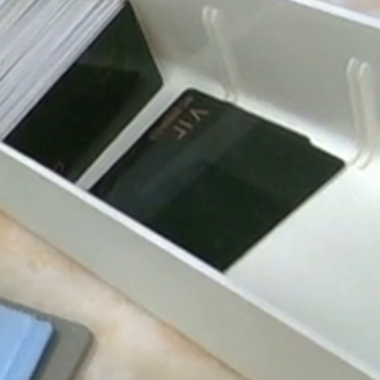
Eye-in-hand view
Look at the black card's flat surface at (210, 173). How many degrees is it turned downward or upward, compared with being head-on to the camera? 32° upward.
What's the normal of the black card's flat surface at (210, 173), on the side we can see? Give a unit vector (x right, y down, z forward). (-0.12, -0.51, -0.85)
